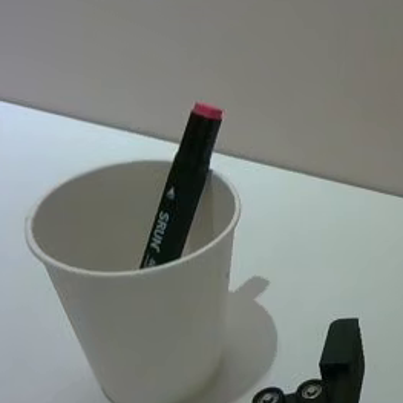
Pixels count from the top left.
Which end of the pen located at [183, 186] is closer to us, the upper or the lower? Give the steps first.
Ends: upper [209, 106]; lower [157, 270]
Axis, lower to upper (right, down, forward): (0.26, -0.95, -0.19)
Result: The upper end.
